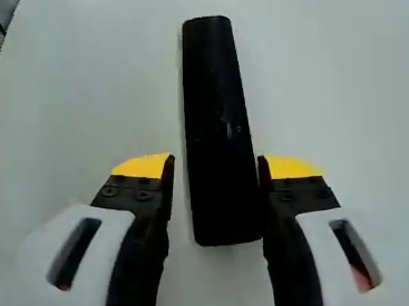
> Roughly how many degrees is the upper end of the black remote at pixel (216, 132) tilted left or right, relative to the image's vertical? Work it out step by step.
Ends: upper (206, 17); lower (227, 244)
Result: 5 degrees left
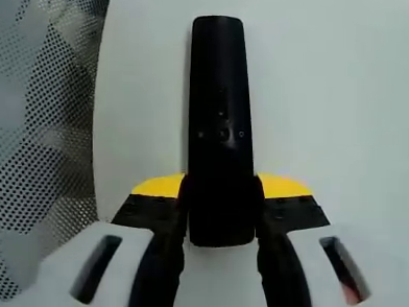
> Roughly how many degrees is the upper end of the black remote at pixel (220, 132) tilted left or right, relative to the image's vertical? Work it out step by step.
Ends: upper (218, 16); lower (223, 246)
Result: 1 degree left
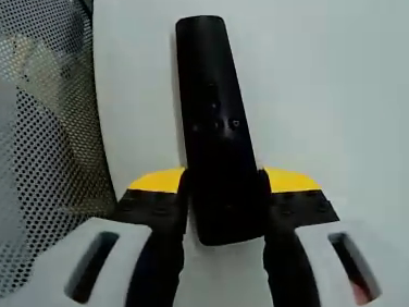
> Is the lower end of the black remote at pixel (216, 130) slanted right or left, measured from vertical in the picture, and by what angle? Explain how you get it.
Ends: lower (237, 242); upper (199, 16)
Result: 10 degrees right
